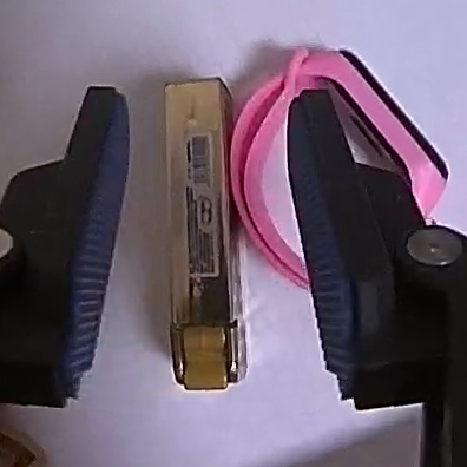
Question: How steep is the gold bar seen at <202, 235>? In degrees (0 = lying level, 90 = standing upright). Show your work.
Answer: Ends: lower <210, 389>; upper <194, 80>
Axis, upper to lower (right, down, forward): x=0.06, y=1.00, z=-0.07
Up: x=-0.21, y=-0.07, z=-0.98
Result: 1 deg

